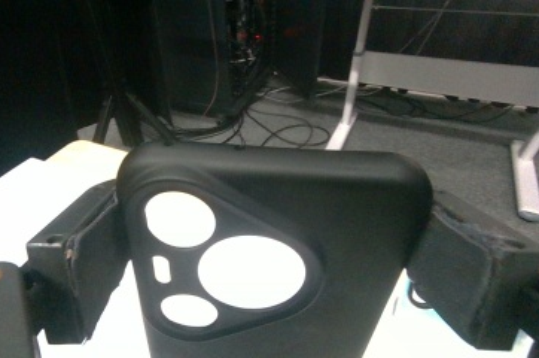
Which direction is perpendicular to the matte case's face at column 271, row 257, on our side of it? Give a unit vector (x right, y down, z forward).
x=0.04, y=0.42, z=-0.91

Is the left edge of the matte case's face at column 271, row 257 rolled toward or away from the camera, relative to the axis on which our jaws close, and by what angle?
4 degrees away from the camera.

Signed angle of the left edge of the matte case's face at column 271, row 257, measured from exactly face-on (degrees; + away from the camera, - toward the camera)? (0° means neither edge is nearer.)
-3

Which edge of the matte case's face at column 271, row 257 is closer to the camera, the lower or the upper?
The upper edge.

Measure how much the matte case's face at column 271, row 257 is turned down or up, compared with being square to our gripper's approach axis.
7 degrees down.

